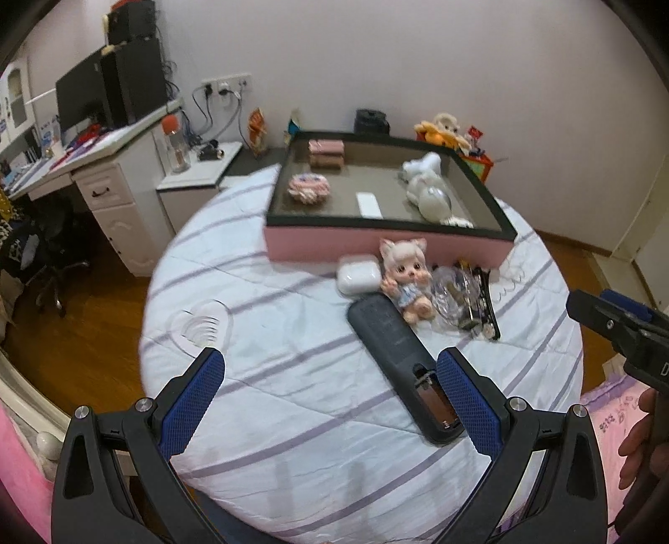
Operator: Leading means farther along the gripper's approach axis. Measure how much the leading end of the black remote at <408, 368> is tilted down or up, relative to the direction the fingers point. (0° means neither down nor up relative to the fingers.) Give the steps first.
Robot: Ends: upper <364, 295>; lower <450, 441>
Axis, lower to upper (right, down, forward): (-0.41, -0.70, 0.58)
Fingers: (-0.04, -0.25, 0.97)
Result: up by 35 degrees
